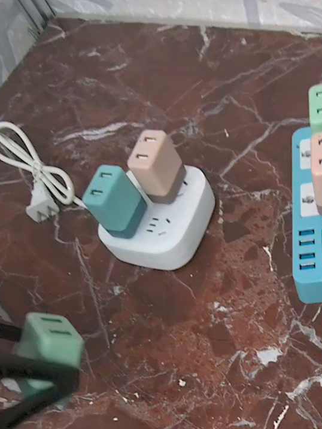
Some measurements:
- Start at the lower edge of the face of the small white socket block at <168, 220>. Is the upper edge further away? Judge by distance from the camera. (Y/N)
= Y
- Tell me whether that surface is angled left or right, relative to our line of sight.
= Left.
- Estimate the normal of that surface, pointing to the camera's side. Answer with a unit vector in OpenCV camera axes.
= (-0.41, -0.61, -0.68)
